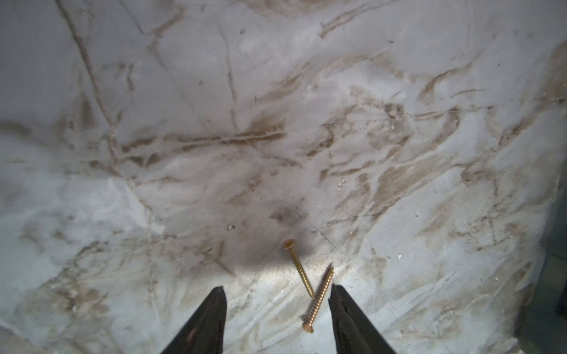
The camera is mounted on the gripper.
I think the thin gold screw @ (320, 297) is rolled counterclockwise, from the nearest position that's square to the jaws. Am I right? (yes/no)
No.

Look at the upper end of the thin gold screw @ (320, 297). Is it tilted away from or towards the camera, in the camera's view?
Towards the camera.

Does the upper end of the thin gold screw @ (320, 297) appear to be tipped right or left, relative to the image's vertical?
Right.

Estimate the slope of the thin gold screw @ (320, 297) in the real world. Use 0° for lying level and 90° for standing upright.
1 degree.

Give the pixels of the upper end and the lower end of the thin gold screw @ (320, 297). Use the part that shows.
(333, 266) and (306, 331)

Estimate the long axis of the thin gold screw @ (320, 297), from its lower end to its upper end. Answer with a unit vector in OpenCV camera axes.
[0.37, -0.93, -0.08]

